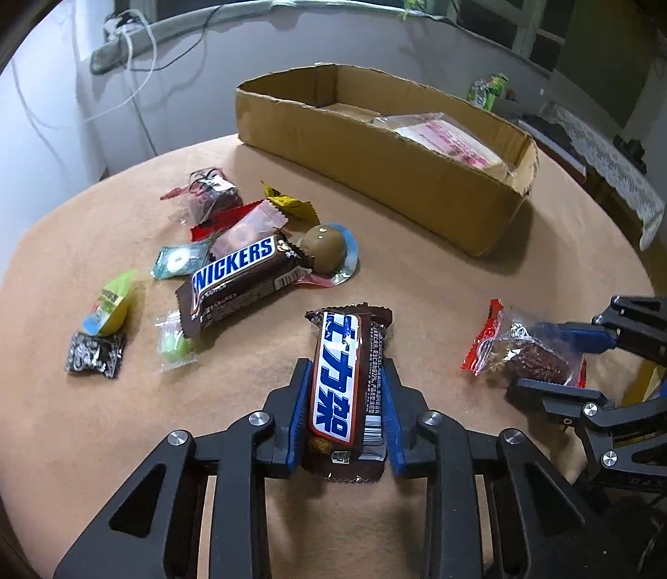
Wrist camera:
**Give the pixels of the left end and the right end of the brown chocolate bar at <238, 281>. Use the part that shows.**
<174, 316> and <304, 248>

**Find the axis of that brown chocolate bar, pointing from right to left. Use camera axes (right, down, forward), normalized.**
x=-0.83, y=0.45, z=-0.32

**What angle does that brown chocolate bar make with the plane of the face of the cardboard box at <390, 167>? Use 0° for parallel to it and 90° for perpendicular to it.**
68 degrees

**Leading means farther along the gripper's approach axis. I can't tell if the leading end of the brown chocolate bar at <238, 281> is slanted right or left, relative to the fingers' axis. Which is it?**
right

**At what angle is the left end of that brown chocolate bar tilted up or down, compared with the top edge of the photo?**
28 degrees down

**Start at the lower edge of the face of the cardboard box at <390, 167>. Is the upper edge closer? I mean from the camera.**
yes

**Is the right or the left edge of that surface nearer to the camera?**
right

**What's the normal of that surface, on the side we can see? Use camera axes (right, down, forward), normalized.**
x=-0.58, y=0.74, z=-0.34

